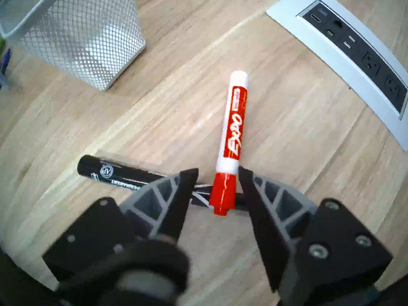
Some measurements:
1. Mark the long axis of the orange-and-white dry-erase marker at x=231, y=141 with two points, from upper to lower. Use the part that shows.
x=240, y=70 and x=221, y=215
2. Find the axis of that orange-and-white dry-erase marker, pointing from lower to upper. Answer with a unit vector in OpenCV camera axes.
[0.19, -0.93, 0.30]
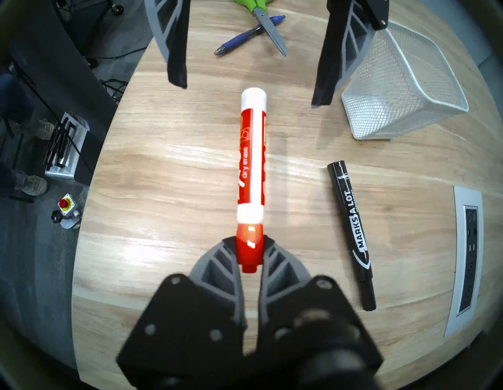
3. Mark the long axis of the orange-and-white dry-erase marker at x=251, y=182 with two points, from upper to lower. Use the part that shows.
x=254, y=87 and x=248, y=272
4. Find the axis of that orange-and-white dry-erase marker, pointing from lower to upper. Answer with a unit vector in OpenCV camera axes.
[0.03, -0.98, 0.18]
